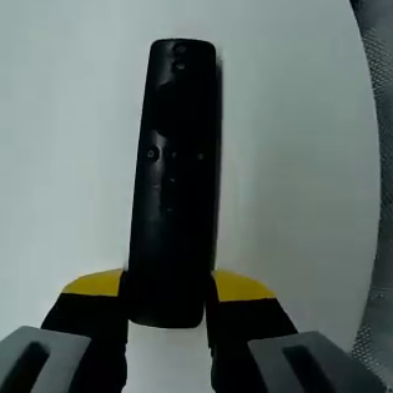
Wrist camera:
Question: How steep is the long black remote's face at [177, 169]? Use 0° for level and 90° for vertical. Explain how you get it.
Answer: Normal (right, down, forward): x=0.11, y=-0.01, z=-0.99
Up: x=0.06, y=-0.04, z=-1.00
Result: 3°

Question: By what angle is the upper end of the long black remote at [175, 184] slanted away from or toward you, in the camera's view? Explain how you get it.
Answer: Ends: upper [185, 39]; lower [163, 327]
Axis, lower to upper (right, down, forward): x=0.07, y=-1.00, z=0.02
Result: Away by 5°

